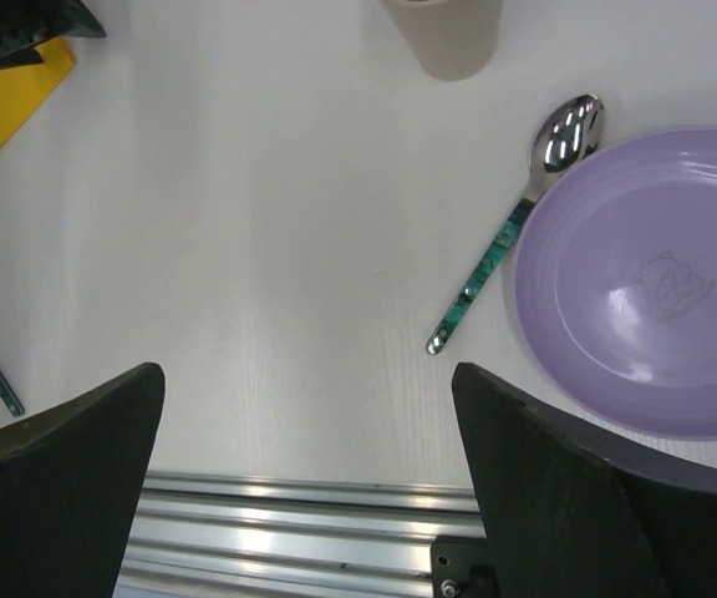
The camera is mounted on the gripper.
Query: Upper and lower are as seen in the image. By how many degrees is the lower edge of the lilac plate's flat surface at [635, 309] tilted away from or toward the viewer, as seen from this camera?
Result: 0 degrees
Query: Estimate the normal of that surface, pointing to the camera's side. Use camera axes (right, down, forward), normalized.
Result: (-0.27, -0.01, -0.96)
